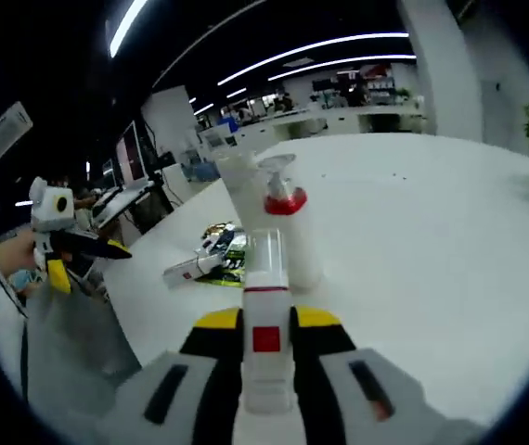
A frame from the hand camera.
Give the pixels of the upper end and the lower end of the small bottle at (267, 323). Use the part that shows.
(266, 229) and (269, 413)
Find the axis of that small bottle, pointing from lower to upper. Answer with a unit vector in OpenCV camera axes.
(-0.01, -0.90, 0.43)
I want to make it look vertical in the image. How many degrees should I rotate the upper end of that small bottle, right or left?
turn it right by 1°
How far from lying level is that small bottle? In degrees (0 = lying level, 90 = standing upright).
31°
